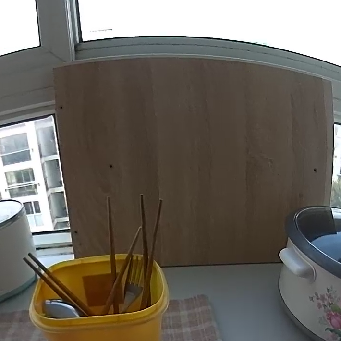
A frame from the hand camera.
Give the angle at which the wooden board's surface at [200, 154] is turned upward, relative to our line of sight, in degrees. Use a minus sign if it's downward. -3
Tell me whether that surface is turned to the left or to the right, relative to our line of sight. Right.
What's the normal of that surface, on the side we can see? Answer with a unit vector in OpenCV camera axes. [0.11, 0.10, -0.99]
